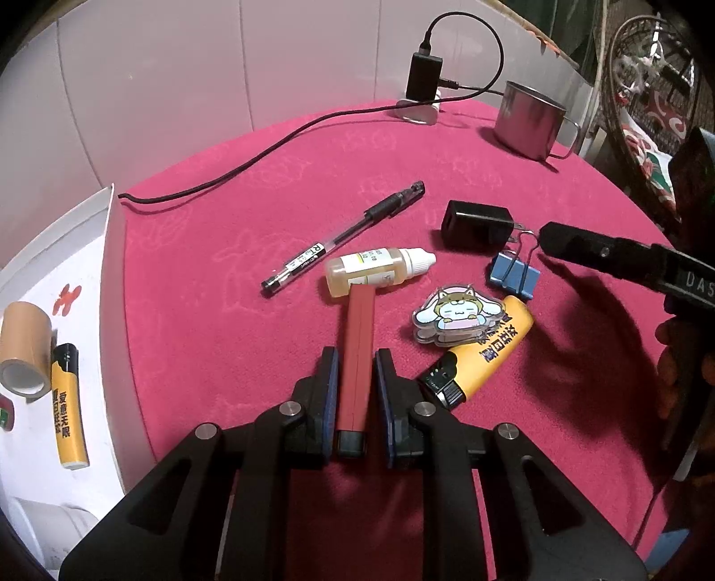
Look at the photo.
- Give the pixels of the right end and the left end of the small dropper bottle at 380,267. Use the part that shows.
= 436,260 and 325,276
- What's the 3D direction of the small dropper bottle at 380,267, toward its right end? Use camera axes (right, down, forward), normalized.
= x=0.95, y=-0.16, z=0.26
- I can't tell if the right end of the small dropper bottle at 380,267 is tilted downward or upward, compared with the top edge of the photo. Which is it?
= Up
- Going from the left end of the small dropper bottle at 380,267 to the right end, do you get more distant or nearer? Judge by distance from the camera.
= More distant
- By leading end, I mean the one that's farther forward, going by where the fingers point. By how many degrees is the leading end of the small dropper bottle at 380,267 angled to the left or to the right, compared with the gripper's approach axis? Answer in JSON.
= {"direction": "right", "degrees": 74}
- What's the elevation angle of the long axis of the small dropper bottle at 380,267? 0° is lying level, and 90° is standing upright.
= 5 deg
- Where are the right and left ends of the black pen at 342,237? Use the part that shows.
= 425,185 and 261,293
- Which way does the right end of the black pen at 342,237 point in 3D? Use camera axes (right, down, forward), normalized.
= x=0.70, y=-0.57, z=0.44
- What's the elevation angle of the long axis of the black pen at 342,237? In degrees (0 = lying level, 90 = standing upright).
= 0 deg
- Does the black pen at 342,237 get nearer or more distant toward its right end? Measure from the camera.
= More distant
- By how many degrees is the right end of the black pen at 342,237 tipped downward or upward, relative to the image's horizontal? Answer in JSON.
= {"direction": "up", "degrees": 33}
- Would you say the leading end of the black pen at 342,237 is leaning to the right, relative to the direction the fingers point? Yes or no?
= Yes
